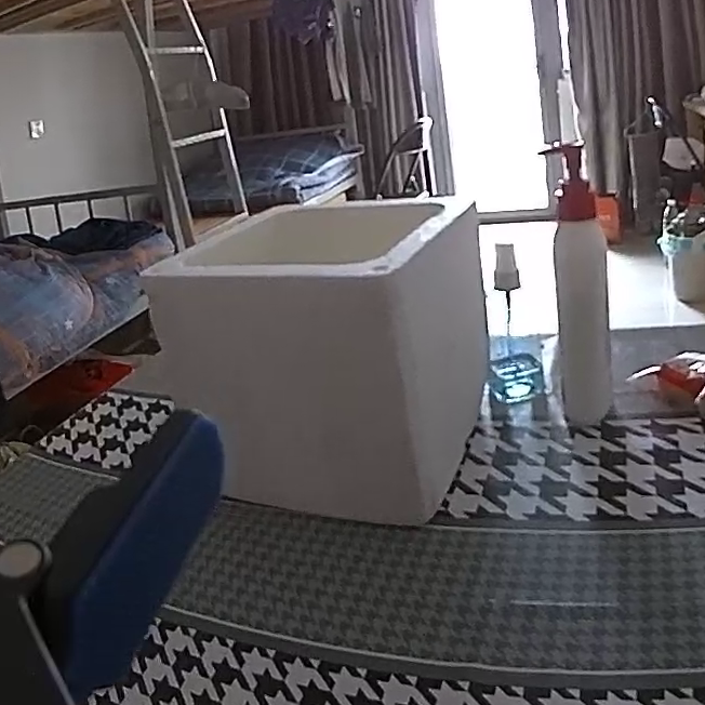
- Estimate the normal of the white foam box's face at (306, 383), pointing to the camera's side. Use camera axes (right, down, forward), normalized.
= x=-0.39, y=0.43, z=-0.81
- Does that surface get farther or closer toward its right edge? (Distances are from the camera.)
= Closer.
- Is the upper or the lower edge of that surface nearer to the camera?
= The upper edge.
